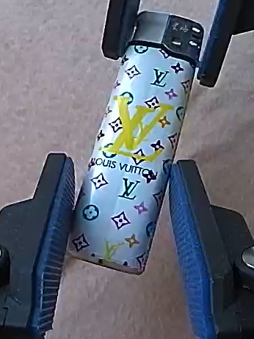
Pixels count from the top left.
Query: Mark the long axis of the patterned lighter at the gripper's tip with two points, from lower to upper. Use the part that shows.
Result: <102, 265> and <171, 15>
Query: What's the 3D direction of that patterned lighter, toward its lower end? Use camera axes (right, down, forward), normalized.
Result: x=-0.26, y=0.96, z=-0.13
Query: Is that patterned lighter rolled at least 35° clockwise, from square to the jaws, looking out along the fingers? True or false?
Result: false
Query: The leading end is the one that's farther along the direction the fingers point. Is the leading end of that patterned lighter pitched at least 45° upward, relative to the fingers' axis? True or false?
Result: true
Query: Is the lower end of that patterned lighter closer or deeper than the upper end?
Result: closer
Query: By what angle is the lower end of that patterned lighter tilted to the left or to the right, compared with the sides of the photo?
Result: to the left by 15°
